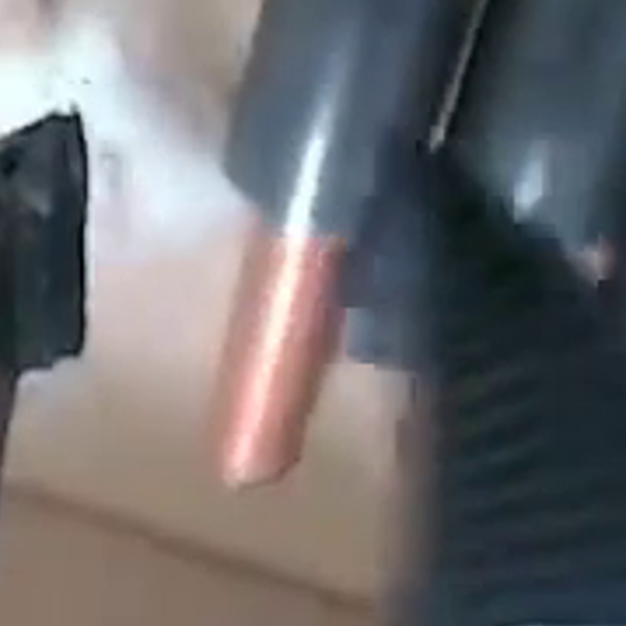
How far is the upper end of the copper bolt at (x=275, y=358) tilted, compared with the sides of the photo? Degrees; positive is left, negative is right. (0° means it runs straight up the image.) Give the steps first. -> Ends: upper (x=303, y=232); lower (x=247, y=489)
Result: -12
